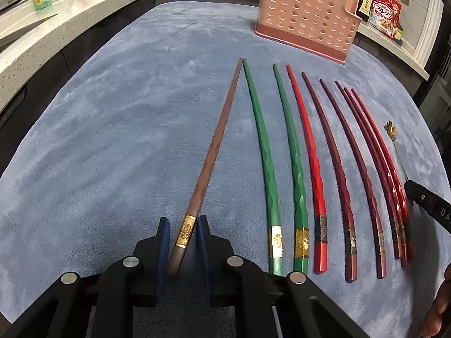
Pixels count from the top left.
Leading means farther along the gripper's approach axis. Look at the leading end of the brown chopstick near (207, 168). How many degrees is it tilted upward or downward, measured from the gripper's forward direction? up by 44 degrees
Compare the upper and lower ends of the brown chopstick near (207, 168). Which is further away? upper
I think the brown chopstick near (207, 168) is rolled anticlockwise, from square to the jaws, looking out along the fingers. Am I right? no
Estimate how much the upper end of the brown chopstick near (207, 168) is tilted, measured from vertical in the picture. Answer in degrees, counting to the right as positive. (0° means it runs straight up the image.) 18
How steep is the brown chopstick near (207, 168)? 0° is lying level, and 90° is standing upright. 0 degrees
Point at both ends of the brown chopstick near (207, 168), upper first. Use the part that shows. (241, 58) and (169, 276)
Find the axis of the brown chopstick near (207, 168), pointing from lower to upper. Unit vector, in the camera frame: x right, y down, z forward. (0.22, -0.81, 0.54)
